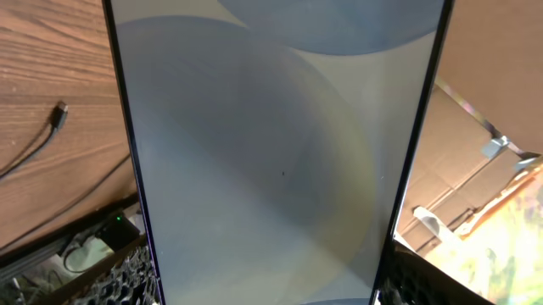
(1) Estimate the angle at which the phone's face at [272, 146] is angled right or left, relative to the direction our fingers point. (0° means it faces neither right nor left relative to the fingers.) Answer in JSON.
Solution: {"direction": "left", "degrees": 2}
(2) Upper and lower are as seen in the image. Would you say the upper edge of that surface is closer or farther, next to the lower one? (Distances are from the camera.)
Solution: Closer
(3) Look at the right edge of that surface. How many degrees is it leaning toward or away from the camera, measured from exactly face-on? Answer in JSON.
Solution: {"direction": "toward", "degrees": 2}
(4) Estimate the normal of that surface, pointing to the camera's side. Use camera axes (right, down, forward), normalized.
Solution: (-0.04, 0.36, -0.93)
